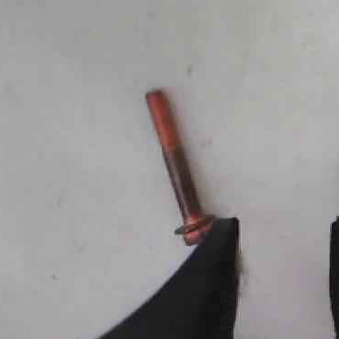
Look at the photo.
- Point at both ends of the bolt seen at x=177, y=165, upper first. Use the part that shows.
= x=154, y=89 and x=201, y=242
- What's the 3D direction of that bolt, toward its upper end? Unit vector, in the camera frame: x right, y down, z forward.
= (-0.30, -0.95, -0.12)
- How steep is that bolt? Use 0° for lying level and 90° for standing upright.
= 5°
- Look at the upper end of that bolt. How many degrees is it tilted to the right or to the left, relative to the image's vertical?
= 17° to the left
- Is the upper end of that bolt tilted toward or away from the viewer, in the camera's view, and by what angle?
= 7° toward the viewer
